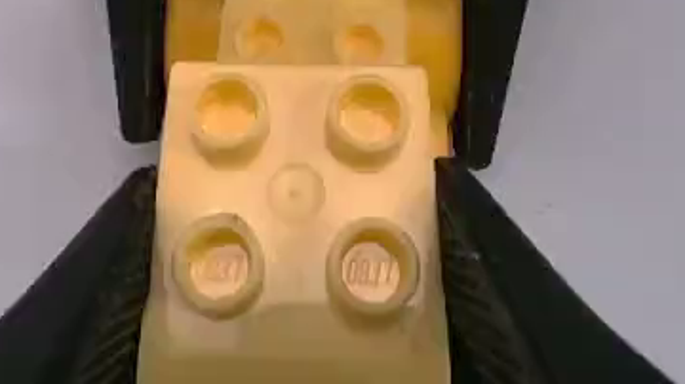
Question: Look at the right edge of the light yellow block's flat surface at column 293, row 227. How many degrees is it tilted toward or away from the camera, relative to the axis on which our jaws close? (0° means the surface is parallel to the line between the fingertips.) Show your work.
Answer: Normal (right, down, forward): x=0.05, y=-0.23, z=-0.97
Line between the fingertips: x=1.00, y=-0.02, z=0.06
Result: 0 deg

